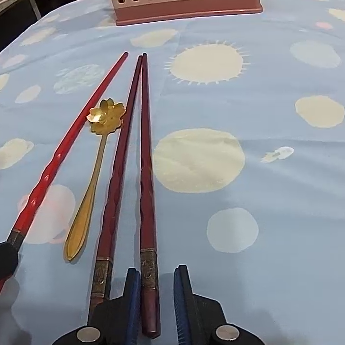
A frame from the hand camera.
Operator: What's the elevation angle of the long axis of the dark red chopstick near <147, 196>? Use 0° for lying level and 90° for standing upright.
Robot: 1 degree
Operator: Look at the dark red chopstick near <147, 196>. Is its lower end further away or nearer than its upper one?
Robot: nearer
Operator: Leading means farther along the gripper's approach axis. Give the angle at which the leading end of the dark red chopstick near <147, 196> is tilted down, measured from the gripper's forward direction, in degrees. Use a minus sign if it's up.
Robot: -39
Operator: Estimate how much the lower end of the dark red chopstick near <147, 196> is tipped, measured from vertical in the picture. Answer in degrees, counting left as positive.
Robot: -1
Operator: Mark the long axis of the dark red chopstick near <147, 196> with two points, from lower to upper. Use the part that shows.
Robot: <151, 338> and <144, 54>
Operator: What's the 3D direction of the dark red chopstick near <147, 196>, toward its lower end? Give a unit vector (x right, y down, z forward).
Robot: x=0.07, y=0.74, z=-0.67
